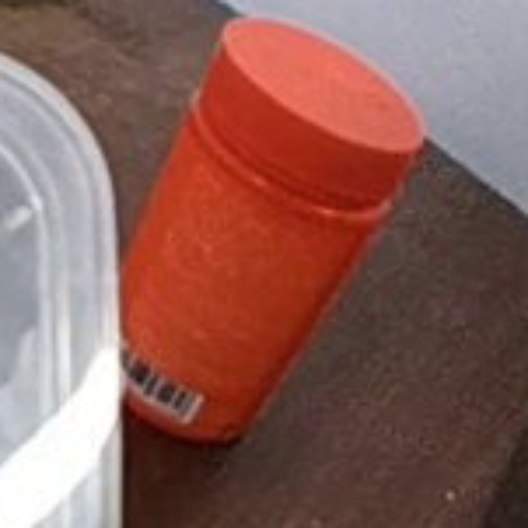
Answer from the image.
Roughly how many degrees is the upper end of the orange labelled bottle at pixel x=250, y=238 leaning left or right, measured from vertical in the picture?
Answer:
23° right
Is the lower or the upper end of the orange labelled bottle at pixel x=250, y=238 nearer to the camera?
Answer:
Upper
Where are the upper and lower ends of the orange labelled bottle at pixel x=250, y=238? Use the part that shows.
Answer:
x=330, y=42 and x=163, y=429
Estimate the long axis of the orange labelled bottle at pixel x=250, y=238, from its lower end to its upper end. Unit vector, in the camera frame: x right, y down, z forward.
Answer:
x=0.39, y=-0.77, z=-0.51
